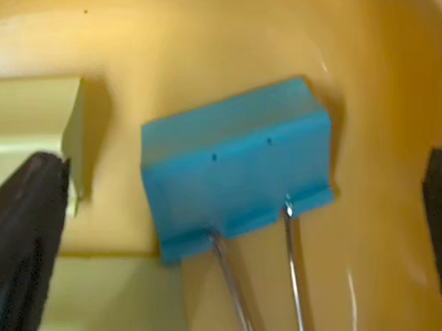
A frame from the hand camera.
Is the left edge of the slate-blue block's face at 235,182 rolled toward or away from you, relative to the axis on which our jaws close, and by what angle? 13 degrees toward me
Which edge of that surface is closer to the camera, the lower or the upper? the upper edge
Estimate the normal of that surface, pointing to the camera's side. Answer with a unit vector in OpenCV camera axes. (0.18, 0.72, -0.67)
